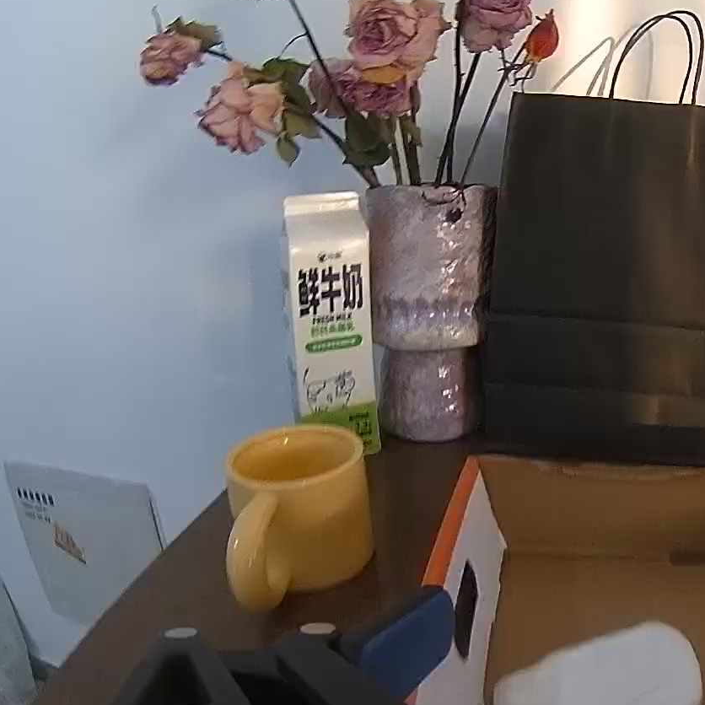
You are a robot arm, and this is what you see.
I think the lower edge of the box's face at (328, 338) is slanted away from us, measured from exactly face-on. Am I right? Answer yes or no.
yes
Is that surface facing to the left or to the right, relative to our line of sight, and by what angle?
12° right
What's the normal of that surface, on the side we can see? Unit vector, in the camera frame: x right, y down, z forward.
[0.24, 0.21, -0.95]
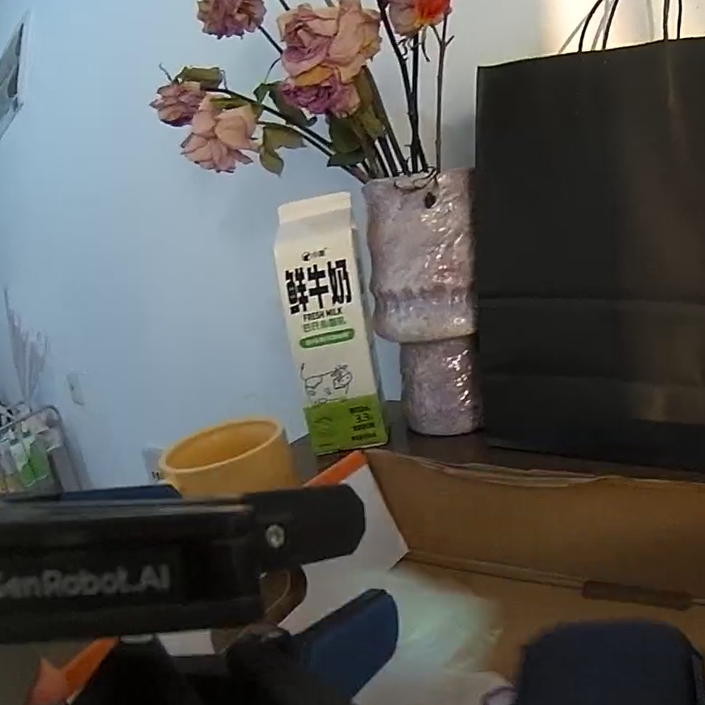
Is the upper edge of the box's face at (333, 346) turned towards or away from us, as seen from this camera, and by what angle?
11° towards
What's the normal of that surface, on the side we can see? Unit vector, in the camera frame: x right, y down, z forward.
[-0.09, 0.20, -0.98]
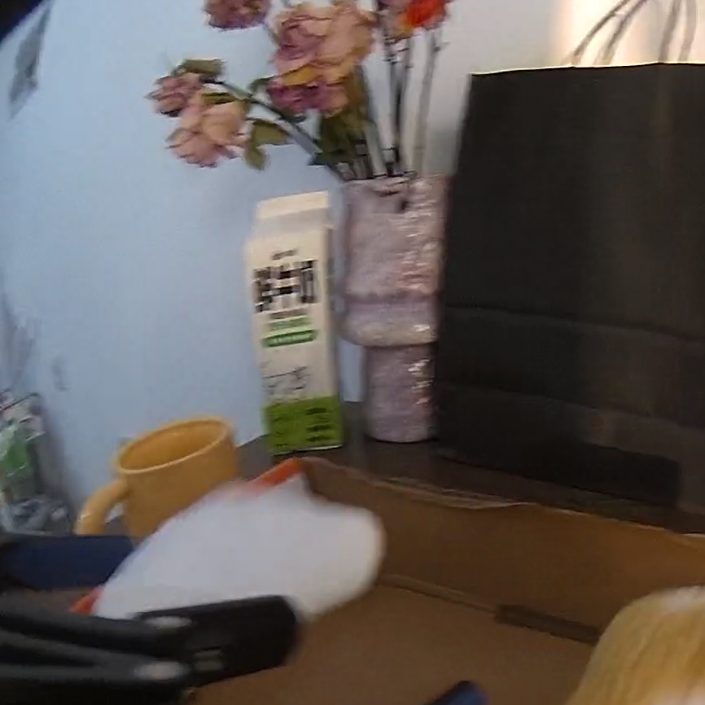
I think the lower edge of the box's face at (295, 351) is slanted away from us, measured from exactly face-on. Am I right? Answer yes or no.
yes
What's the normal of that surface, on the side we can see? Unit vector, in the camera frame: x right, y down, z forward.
[-0.09, 0.20, -0.97]
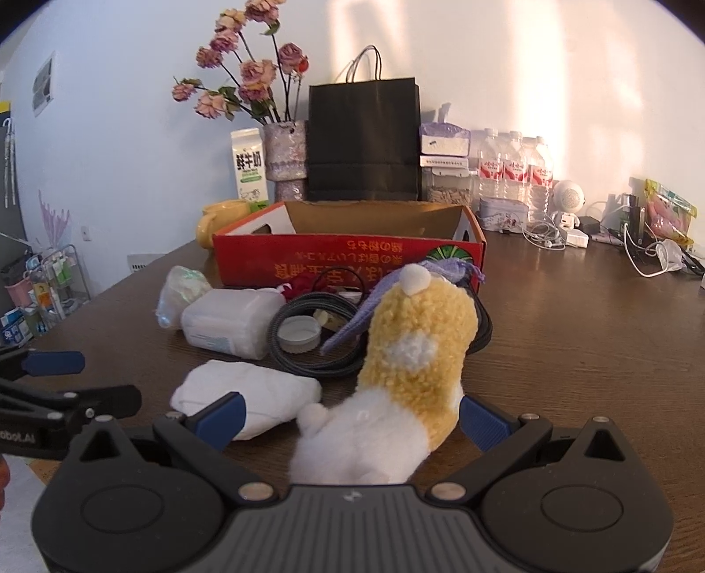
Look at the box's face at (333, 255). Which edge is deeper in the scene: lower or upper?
lower
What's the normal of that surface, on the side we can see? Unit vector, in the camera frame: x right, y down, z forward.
[-0.22, 0.46, -0.86]
